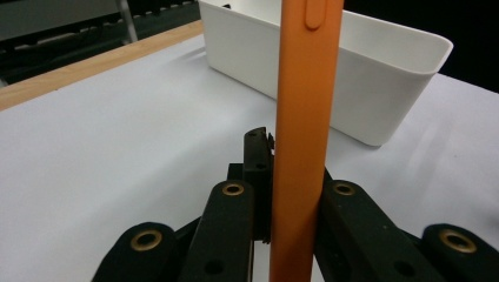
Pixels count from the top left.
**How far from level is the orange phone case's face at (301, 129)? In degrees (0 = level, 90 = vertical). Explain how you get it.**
Normal (right, down, forward): x=-0.04, y=0.29, z=-0.96
Up: x=0.04, y=-0.71, z=-0.71
Result: 62°

